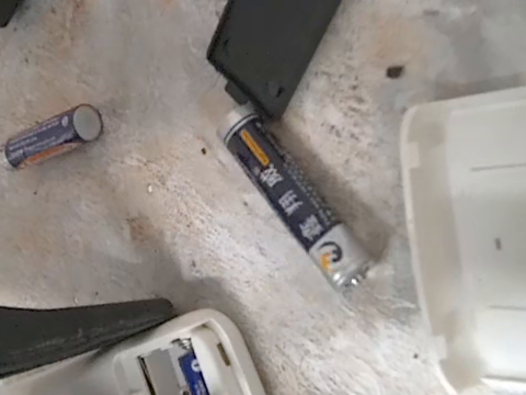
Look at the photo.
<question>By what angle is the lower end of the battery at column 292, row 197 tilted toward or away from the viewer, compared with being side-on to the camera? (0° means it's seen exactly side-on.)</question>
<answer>toward by 9°</answer>
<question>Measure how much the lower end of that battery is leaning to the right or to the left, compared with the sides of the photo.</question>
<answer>right by 38°</answer>
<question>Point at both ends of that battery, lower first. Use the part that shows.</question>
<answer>column 358, row 281 and column 228, row 115</answer>
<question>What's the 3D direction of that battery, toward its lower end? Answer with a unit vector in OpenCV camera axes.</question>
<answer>(0.63, 0.76, -0.17)</answer>
